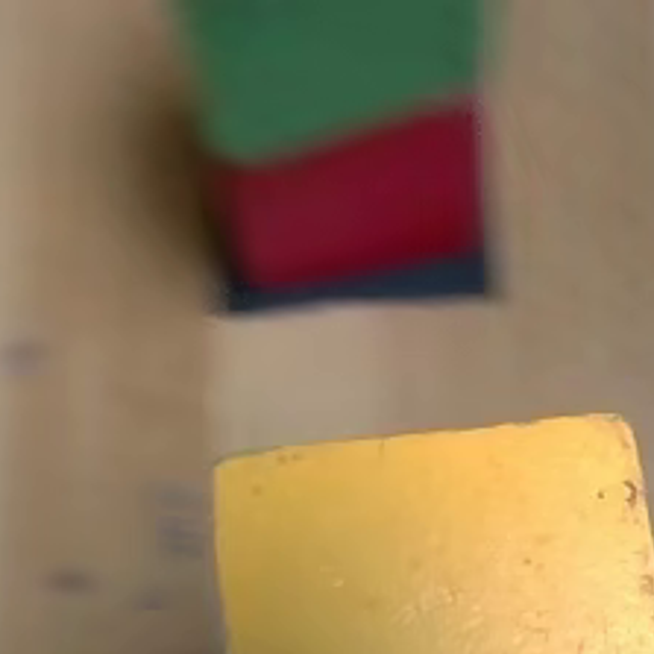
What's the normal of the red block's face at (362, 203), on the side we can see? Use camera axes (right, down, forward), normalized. x=0.14, y=0.83, z=-0.54
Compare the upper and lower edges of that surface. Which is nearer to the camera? Upper.
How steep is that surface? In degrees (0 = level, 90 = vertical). 87°.
